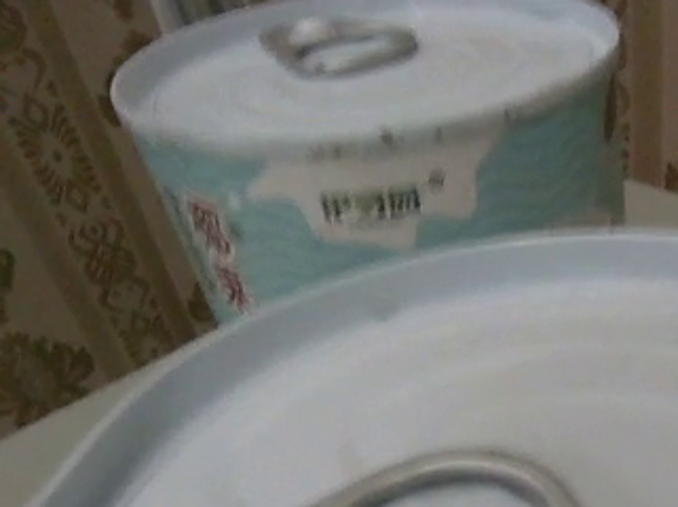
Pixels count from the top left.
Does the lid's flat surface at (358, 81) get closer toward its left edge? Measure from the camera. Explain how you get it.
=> Normal (right, down, forward): x=-0.25, y=-0.88, z=-0.40
Result: no
